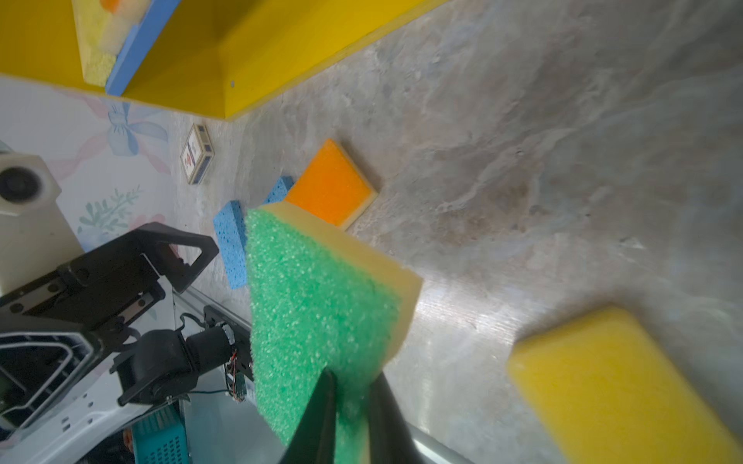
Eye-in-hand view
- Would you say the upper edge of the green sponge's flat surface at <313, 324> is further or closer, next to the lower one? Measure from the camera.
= Closer.
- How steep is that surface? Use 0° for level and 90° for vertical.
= 2 degrees.
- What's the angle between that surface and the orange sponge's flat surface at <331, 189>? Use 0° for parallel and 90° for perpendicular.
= 12 degrees.
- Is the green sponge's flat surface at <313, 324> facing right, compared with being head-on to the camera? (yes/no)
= No.
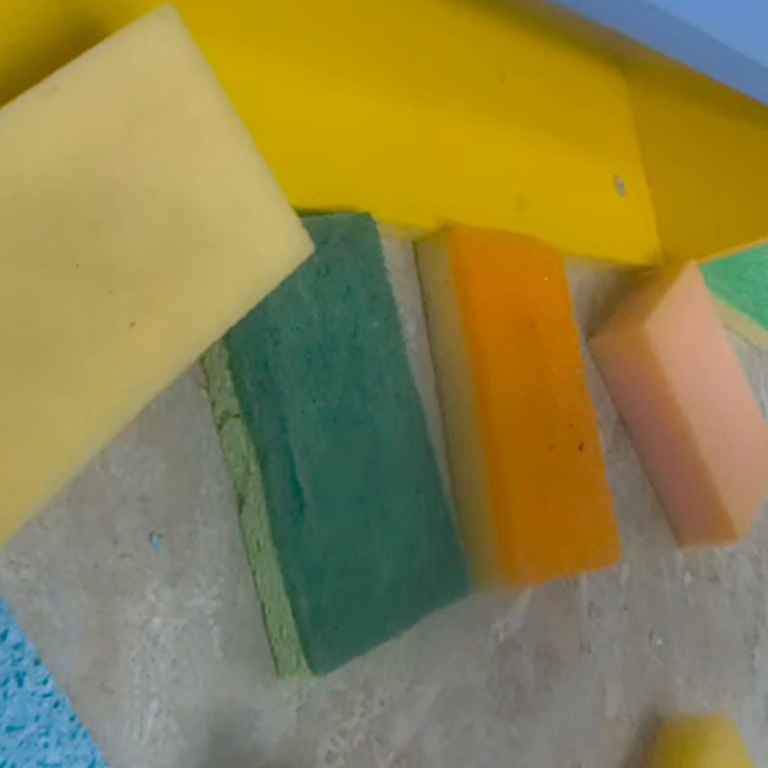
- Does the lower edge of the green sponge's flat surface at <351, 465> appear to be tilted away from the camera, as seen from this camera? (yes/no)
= No.
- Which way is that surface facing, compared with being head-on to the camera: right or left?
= Right.
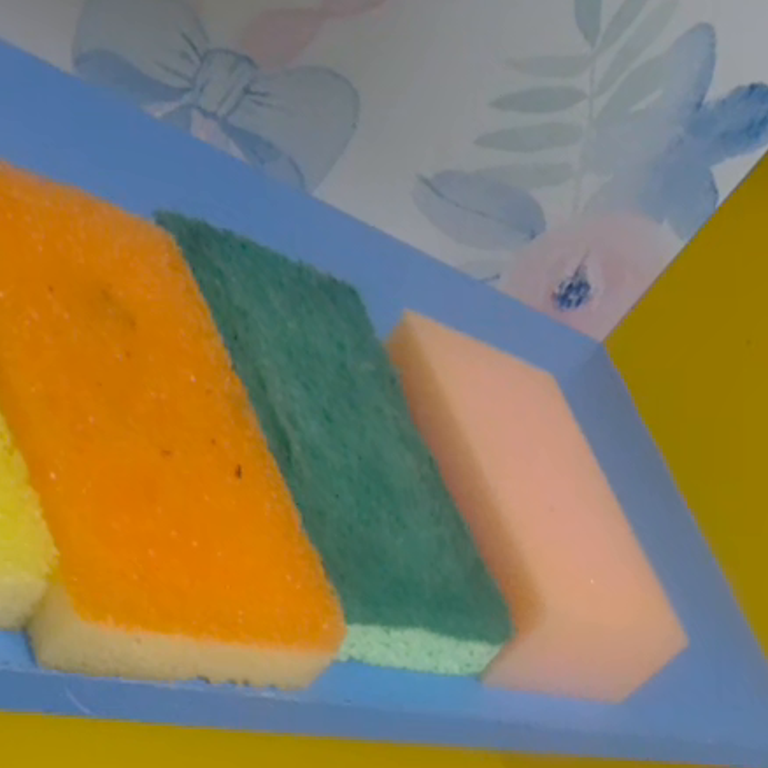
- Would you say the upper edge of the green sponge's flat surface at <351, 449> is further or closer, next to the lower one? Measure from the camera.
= Further.
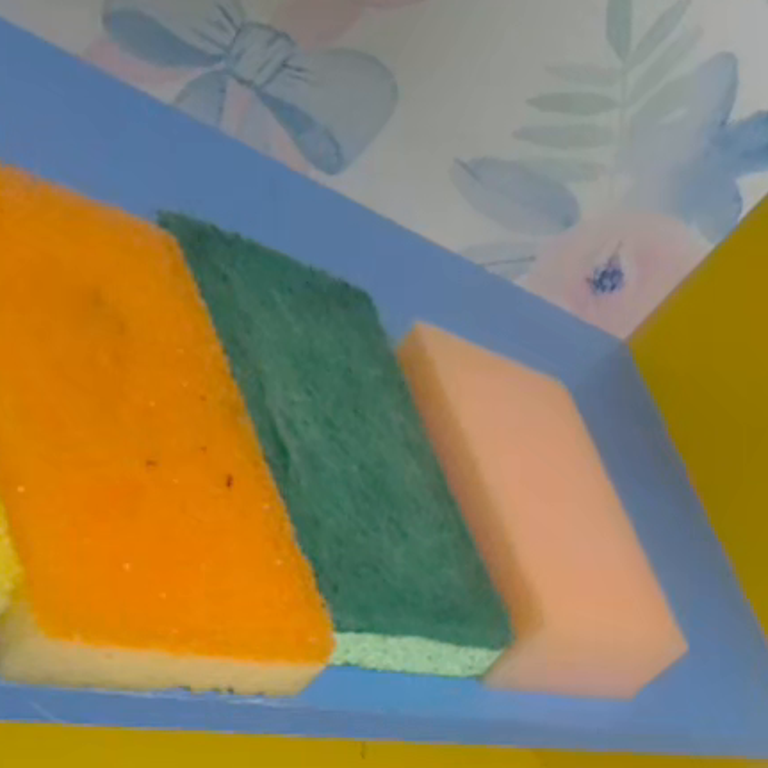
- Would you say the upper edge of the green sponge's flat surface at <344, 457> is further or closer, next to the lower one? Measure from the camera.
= Further.
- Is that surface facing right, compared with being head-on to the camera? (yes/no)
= Yes.
